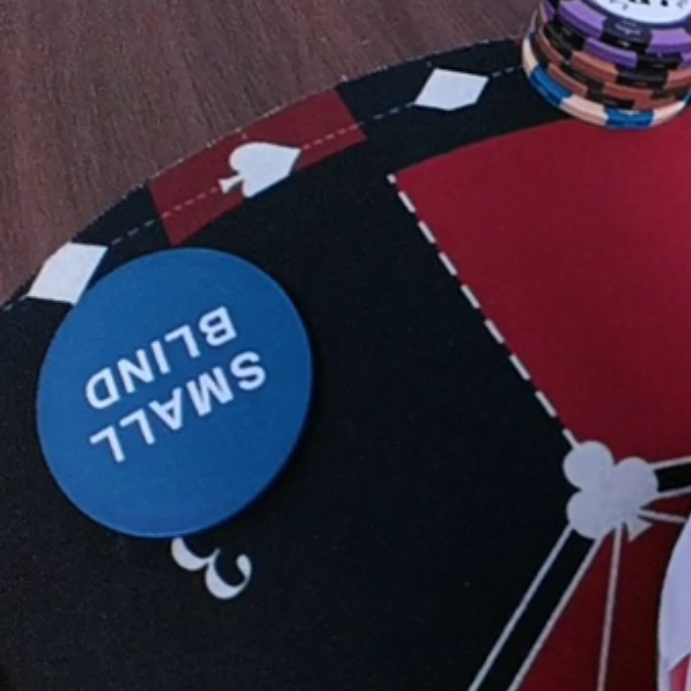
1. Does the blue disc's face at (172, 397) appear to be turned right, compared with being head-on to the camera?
No.
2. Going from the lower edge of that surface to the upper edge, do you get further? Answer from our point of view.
Yes.
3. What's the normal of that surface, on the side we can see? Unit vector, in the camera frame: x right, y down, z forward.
(-0.08, -0.41, -0.91)
